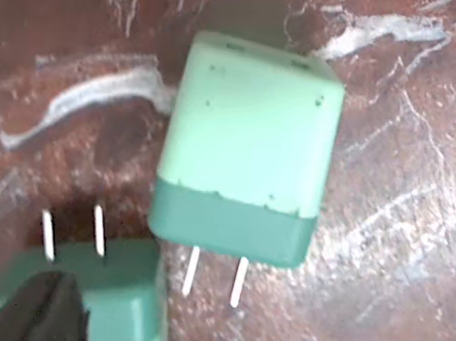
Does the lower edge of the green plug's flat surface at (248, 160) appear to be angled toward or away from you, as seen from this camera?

Away from me

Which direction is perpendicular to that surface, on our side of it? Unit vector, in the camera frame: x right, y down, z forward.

[-0.01, 0.32, -0.95]

